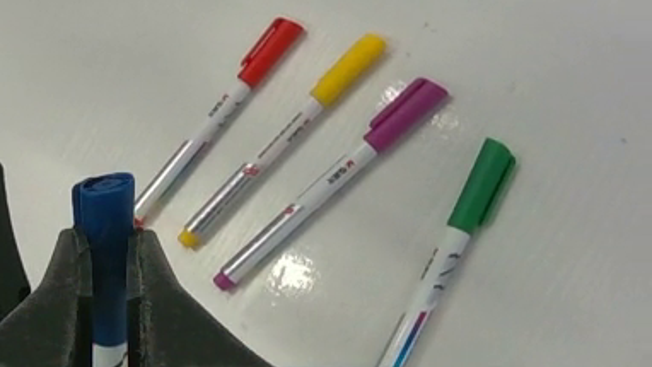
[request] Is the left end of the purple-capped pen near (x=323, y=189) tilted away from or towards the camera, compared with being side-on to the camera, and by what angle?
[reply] 1° away from the camera.
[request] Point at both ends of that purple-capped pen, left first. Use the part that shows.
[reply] (x=218, y=287) and (x=436, y=82)
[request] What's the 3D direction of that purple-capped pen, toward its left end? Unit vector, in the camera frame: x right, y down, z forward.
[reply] [-0.72, 0.70, 0.01]
